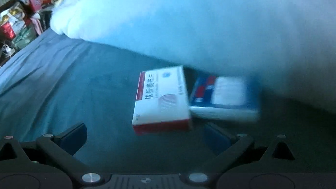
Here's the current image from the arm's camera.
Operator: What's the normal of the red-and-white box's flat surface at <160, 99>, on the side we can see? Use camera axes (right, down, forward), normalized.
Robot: [-0.20, -0.72, -0.67]
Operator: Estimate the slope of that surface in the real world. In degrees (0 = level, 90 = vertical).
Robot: 1 deg
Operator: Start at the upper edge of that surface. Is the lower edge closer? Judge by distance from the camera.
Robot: yes
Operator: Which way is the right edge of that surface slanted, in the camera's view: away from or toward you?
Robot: toward
